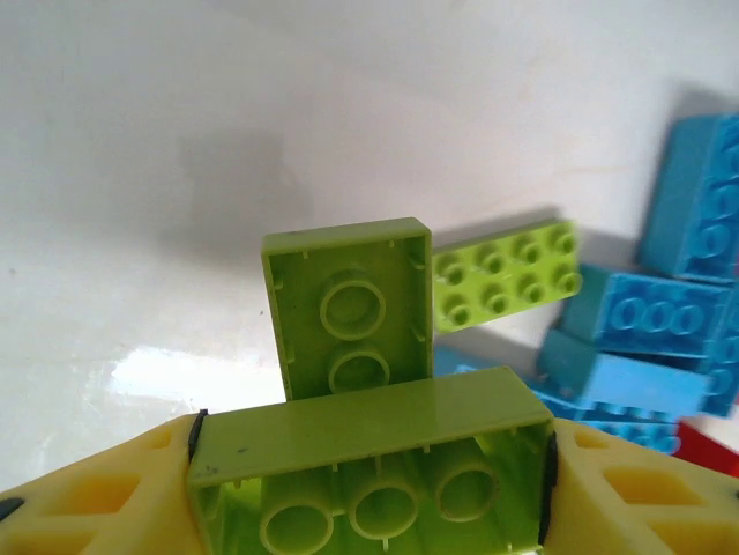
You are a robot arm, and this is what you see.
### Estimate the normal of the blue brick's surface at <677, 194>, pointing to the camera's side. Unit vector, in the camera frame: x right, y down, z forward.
x=-0.91, y=-0.09, z=-0.41

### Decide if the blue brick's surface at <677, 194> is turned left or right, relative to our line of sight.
Left.

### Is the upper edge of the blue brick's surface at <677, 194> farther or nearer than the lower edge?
Farther.

